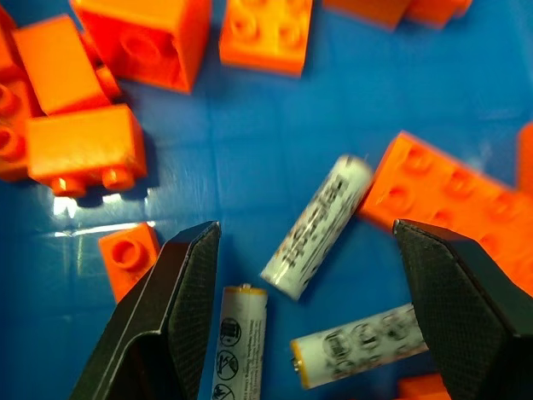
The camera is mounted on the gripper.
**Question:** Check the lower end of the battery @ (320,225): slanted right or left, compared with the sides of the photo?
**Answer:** left

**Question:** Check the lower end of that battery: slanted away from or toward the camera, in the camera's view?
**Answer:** toward

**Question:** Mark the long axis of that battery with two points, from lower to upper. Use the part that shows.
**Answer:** (278,289) and (362,160)

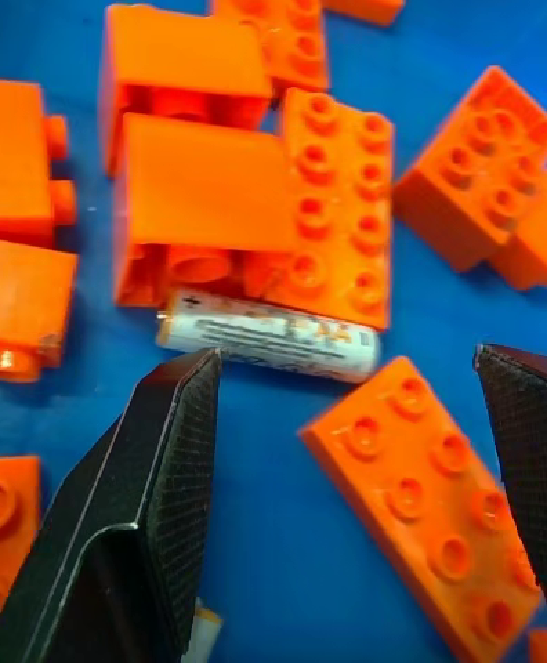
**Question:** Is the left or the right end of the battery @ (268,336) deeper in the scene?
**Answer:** right

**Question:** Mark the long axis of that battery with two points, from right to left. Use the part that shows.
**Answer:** (378,360) and (160,311)

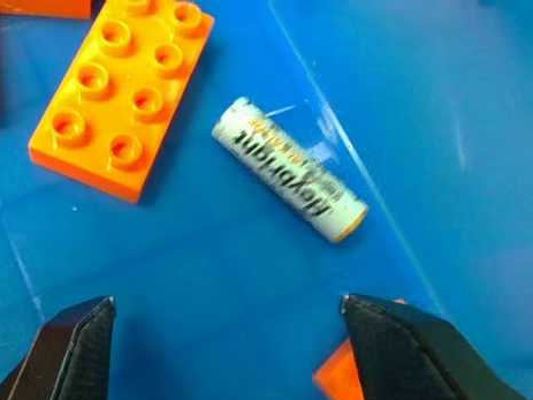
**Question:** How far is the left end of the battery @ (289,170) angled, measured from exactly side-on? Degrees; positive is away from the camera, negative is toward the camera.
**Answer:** -1

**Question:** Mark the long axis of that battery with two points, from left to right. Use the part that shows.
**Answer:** (225,110) and (354,231)

